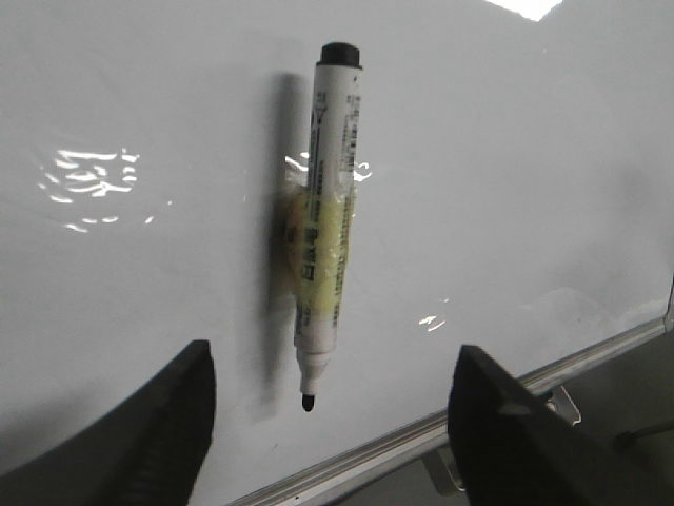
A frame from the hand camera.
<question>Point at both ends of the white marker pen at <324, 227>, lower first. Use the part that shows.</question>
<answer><310, 410> and <338, 43></answer>
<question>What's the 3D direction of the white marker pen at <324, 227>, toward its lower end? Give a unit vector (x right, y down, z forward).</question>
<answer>x=-0.08, y=0.97, z=0.25</answer>
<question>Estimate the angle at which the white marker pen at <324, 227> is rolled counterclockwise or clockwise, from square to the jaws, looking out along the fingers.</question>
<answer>2 degrees CW</answer>
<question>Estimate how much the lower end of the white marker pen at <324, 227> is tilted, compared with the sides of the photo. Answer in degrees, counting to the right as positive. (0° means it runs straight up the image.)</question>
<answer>-4</answer>
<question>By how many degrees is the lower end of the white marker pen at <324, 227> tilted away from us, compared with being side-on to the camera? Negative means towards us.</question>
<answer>13</answer>
